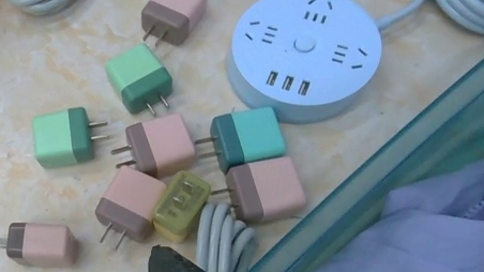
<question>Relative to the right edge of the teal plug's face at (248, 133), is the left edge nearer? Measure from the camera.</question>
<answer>yes</answer>
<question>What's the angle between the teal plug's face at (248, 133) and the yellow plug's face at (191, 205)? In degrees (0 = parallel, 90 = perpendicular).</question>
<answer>2 degrees</answer>
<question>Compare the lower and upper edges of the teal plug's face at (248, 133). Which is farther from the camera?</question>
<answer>upper</answer>
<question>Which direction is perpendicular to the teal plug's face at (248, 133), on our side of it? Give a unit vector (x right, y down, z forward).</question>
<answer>[0.15, -0.42, -0.89]</answer>
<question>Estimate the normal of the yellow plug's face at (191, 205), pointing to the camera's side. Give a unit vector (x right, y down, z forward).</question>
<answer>[0.17, -0.40, -0.90]</answer>
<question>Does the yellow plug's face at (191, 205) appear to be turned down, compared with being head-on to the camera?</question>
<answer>no</answer>
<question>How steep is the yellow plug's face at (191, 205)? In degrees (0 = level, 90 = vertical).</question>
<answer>2 degrees</answer>
